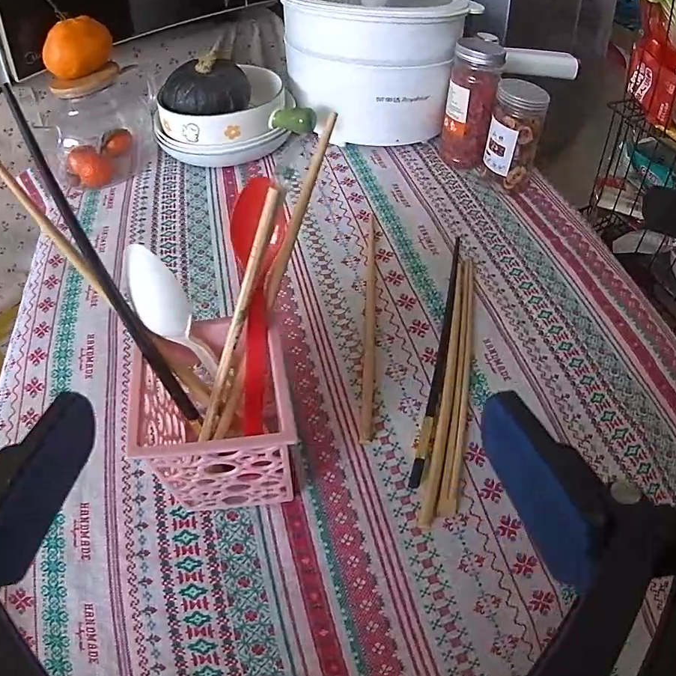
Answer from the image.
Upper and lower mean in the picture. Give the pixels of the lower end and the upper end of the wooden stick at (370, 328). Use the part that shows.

(365, 442) and (371, 215)

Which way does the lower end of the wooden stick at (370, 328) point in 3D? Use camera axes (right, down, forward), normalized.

(-0.06, 0.79, -0.61)

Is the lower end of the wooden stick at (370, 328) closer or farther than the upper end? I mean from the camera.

closer

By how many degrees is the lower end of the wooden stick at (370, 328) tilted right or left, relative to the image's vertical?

1° left

